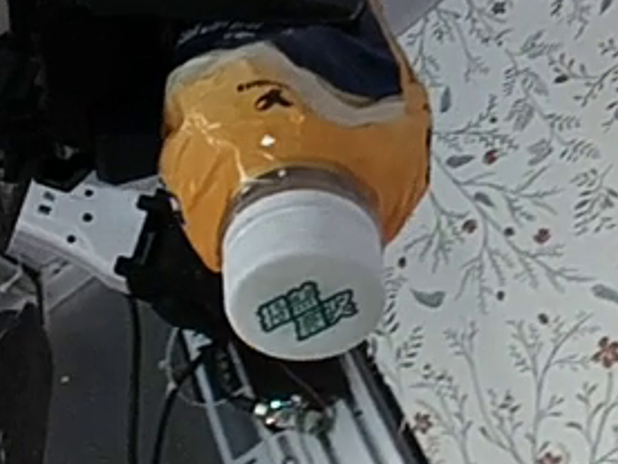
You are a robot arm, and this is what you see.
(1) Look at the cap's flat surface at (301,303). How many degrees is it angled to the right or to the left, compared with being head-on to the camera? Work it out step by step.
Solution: Normal (right, down, forward): (0.09, 0.59, -0.80)
Result: 6° right
